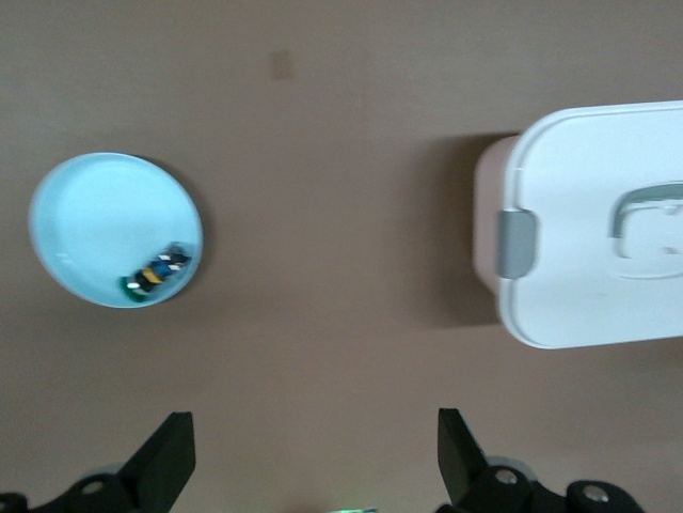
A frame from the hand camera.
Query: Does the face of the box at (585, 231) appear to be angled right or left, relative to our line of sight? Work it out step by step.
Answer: Normal (right, down, forward): [0.09, 0.27, -0.96]
Result: right
